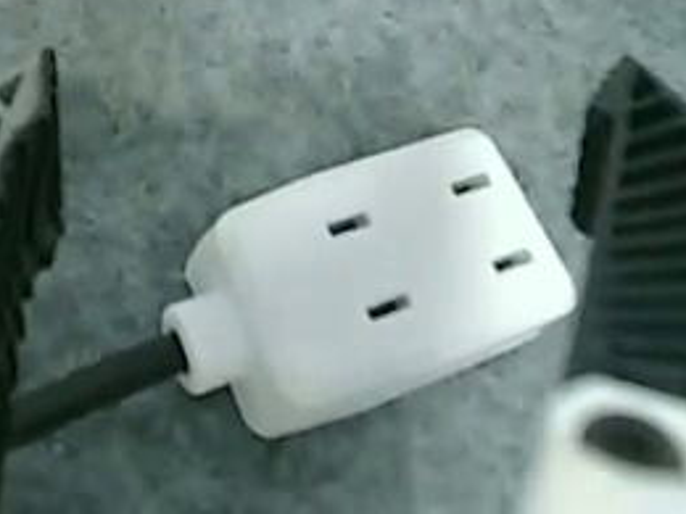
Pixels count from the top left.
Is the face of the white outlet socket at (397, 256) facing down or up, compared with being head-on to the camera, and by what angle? up by 21°
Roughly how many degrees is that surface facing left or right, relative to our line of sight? right by 24°
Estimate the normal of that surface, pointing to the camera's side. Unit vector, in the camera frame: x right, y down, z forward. [0.35, -0.33, -0.88]
